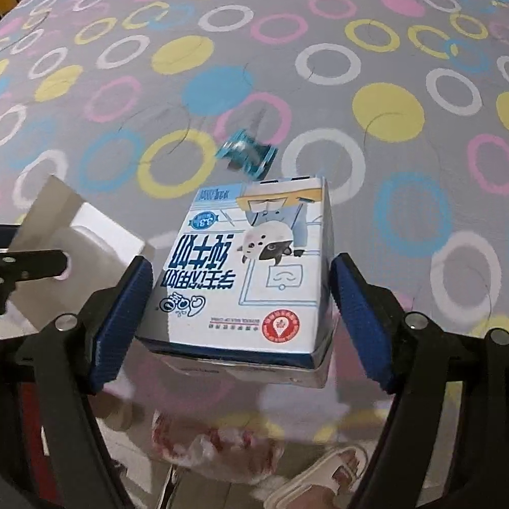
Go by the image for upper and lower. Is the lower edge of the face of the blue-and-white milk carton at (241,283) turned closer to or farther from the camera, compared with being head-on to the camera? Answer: Closer.
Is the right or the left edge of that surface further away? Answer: Left.
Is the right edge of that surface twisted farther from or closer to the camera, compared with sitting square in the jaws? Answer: Closer.
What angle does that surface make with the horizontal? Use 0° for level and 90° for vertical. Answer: 18°.
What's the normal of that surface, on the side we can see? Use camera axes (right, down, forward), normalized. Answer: x=-0.24, y=-0.50, z=-0.83
